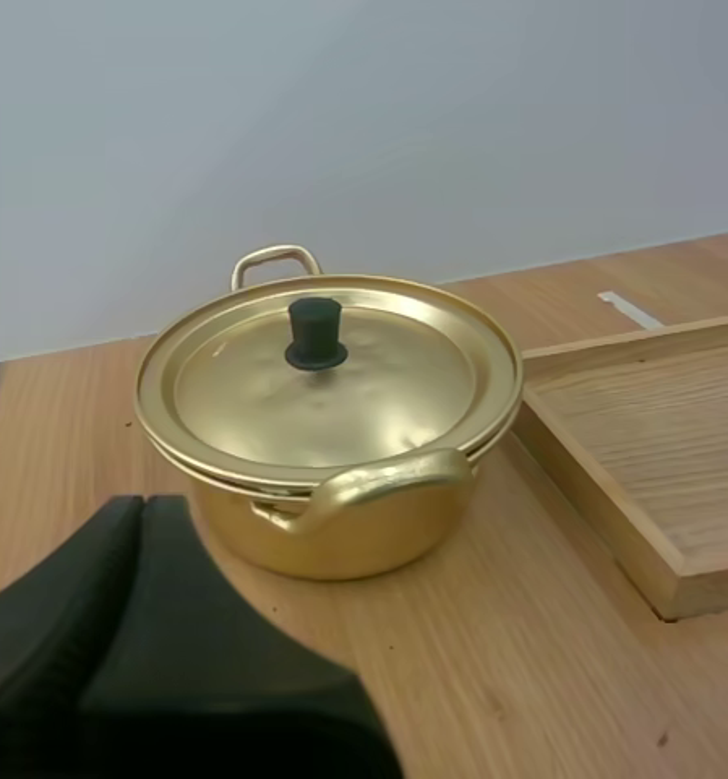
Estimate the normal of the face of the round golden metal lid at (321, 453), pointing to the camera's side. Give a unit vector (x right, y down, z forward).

(-0.03, -0.83, -0.56)

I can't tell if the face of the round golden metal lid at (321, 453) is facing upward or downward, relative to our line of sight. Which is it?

upward

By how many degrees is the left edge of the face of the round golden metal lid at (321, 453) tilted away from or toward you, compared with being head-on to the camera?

6 degrees away from me

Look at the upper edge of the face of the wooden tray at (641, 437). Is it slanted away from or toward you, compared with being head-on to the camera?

away from me

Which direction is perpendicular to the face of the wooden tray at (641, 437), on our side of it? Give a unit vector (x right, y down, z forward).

(-0.03, -0.83, -0.56)

